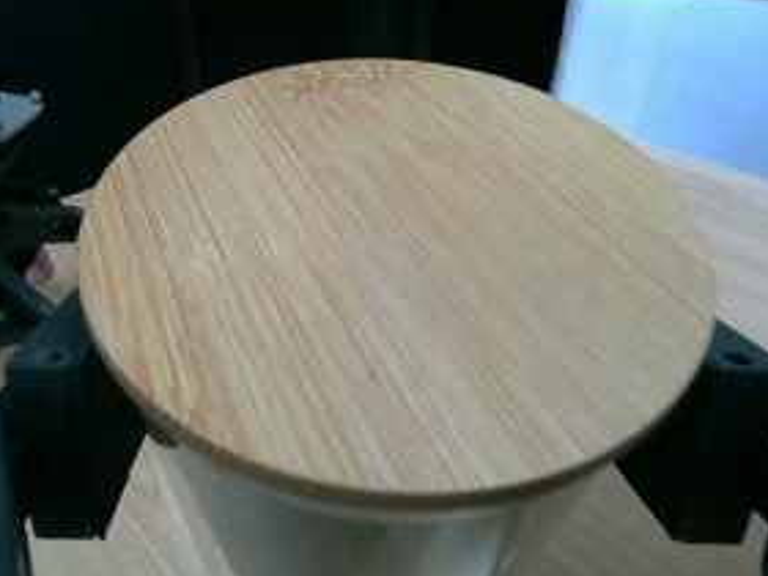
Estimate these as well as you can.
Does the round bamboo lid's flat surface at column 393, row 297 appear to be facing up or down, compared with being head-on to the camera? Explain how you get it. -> Normal (right, down, forward): [0.08, -0.68, -0.73]
Result: Up.
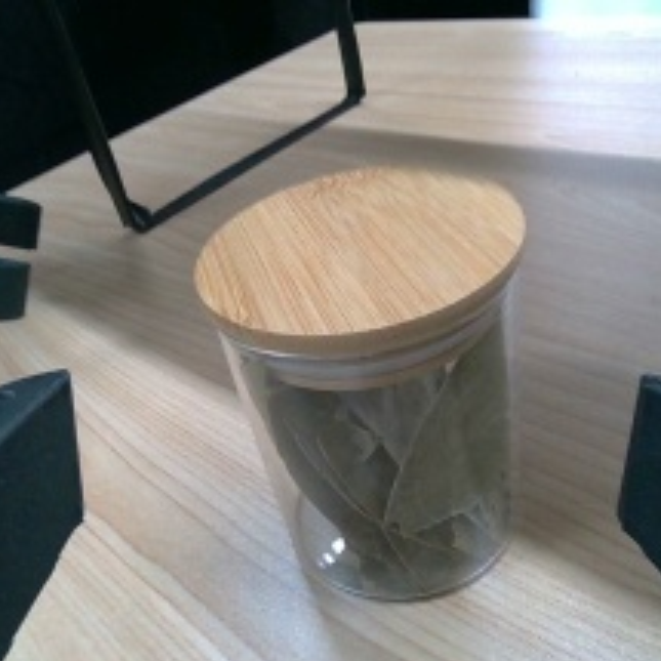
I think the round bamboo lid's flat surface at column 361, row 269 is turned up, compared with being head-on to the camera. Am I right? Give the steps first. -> Normal (right, down, forward): [-0.19, -0.80, -0.57]
Result: Yep.
